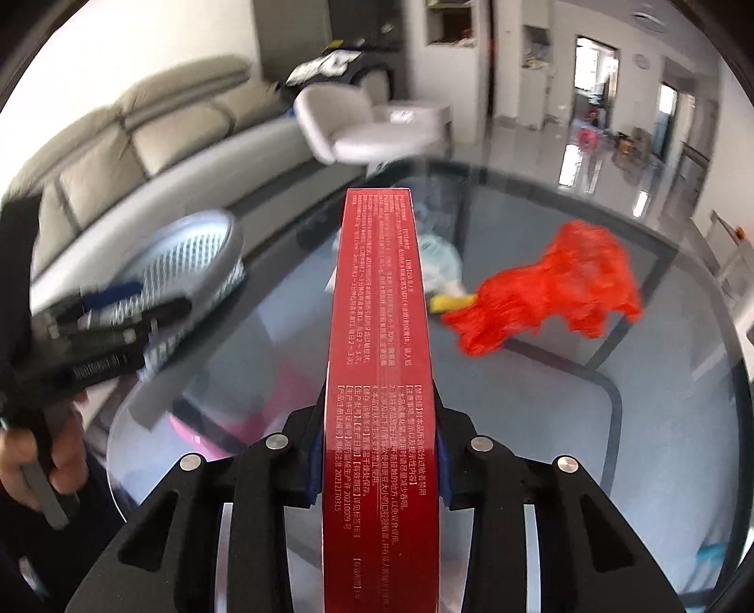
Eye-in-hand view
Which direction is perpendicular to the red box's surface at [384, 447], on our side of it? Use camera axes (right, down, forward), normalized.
x=0.00, y=-0.57, z=-0.82

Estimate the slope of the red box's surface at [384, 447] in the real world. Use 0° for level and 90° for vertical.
10°

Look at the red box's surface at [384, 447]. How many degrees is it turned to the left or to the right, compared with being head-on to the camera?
1° right

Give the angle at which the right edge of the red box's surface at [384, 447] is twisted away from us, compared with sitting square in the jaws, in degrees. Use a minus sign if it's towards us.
0

